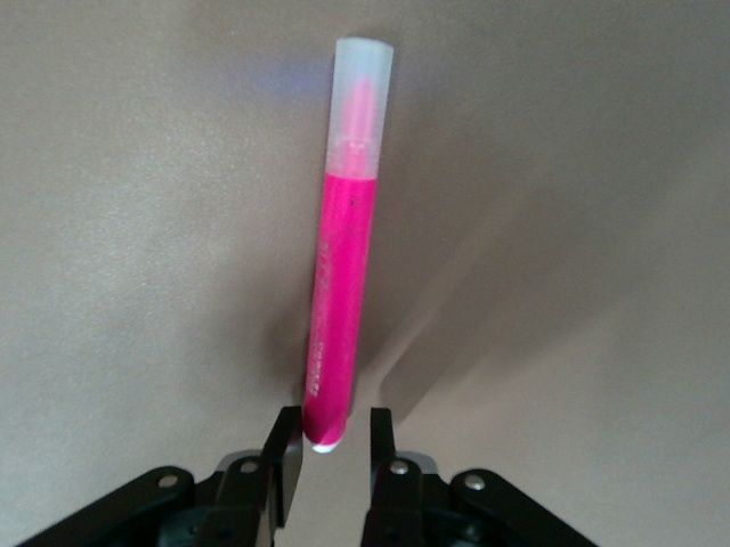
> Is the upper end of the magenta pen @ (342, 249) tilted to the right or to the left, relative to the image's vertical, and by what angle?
6° to the right.
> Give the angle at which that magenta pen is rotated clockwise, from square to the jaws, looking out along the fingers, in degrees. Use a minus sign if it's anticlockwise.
8
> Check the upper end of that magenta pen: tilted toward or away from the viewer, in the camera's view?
Toward the viewer.
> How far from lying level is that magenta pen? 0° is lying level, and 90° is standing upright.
2°.
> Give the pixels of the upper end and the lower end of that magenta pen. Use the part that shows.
(365, 38) and (321, 452)
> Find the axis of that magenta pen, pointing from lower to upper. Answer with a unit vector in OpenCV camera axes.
[0.12, -0.95, -0.29]
